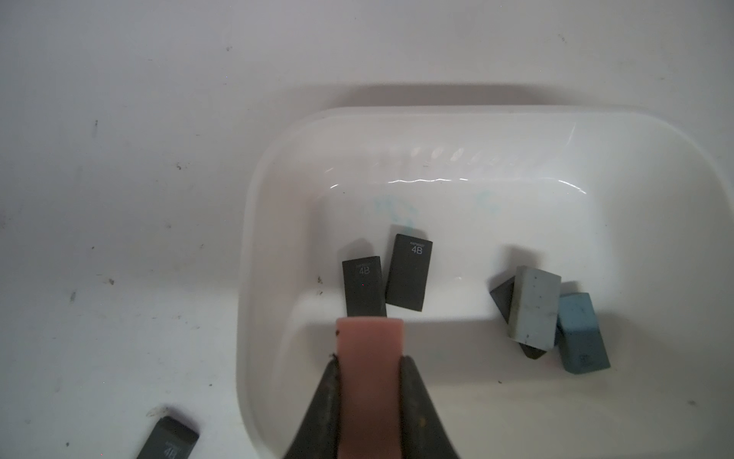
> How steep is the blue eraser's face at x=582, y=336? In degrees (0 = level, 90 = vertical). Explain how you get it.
Normal (right, down, forward): [0.03, -0.17, -0.98]
Up: [0.03, -0.20, -0.98]
Result: 1 deg
